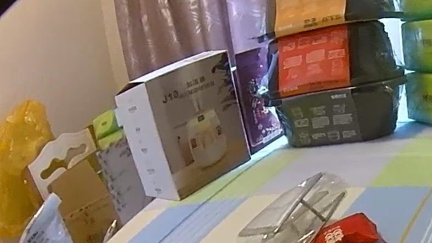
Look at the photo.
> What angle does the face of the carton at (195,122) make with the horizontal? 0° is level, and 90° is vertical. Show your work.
Normal (right, down, forward): [0.50, -0.03, -0.86]
Up: [-0.31, -0.94, -0.13]
Result: 89 deg
